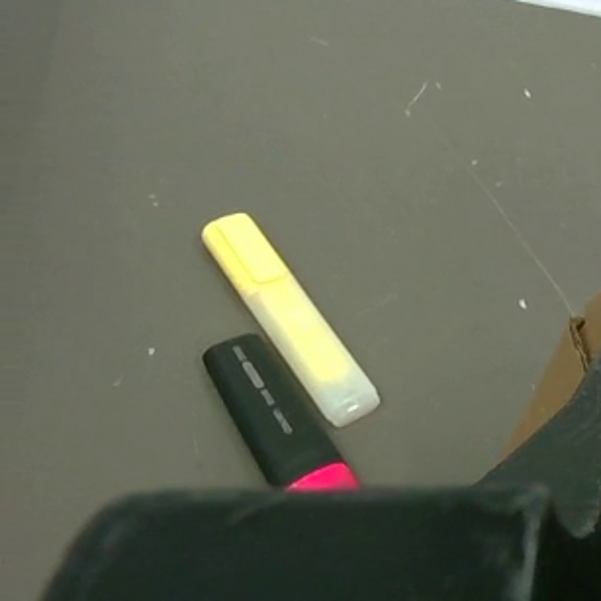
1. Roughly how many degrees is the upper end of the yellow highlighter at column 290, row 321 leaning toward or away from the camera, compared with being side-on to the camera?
27 degrees away.
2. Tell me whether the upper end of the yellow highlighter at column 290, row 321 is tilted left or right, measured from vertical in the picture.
Left.
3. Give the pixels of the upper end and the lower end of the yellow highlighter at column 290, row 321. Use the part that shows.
column 221, row 217 and column 357, row 420
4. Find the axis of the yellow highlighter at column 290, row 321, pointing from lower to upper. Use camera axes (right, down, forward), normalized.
(-0.47, -0.75, 0.46)
